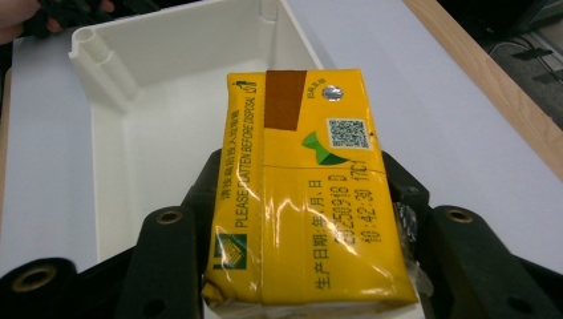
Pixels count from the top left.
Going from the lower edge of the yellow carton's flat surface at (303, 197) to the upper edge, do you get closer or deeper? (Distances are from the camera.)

deeper

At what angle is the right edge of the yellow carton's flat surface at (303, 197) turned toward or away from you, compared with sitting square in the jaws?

2° toward me

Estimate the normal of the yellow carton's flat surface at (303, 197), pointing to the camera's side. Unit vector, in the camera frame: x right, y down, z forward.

x=-0.02, y=-0.49, z=-0.87

